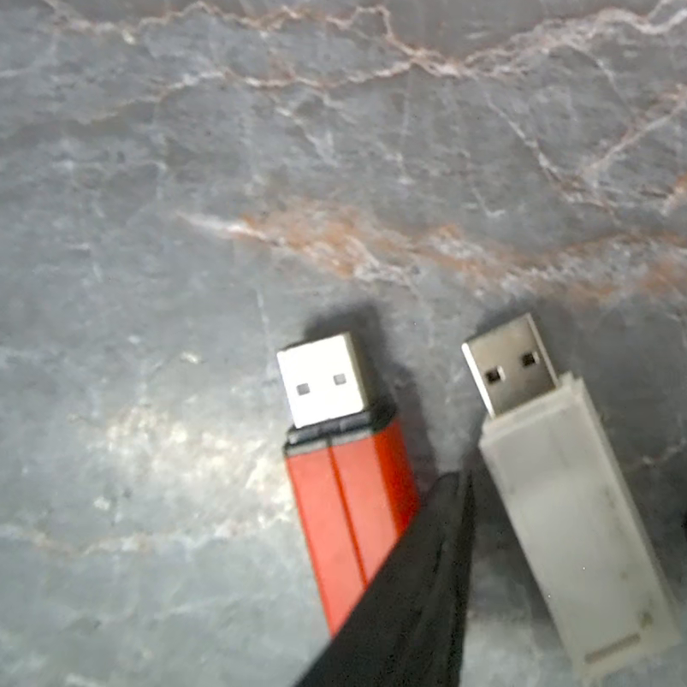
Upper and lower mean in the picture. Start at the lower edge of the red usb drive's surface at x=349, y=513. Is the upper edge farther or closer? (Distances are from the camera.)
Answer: Closer.
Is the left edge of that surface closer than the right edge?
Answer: No.
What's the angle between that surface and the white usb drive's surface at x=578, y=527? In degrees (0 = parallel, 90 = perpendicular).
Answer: 4°.
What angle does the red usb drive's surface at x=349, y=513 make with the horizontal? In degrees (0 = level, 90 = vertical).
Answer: 2°.
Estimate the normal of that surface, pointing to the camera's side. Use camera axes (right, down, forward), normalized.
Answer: x=-0.36, y=0.27, z=-0.89
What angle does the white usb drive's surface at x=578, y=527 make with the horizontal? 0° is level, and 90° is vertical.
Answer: 5°.
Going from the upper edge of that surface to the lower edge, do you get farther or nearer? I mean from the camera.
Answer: Farther.
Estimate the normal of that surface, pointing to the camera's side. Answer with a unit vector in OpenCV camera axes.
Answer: x=-0.30, y=0.32, z=-0.90
